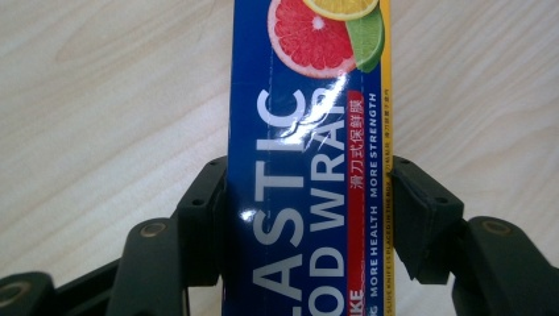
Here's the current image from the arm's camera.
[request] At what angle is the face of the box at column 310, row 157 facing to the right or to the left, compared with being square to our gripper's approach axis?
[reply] right by 2 degrees
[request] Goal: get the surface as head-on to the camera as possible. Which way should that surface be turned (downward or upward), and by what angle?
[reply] turn it down by 7 degrees
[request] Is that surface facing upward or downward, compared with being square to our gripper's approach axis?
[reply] up
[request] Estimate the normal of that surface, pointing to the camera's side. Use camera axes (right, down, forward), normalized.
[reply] [0.04, -0.12, -0.99]
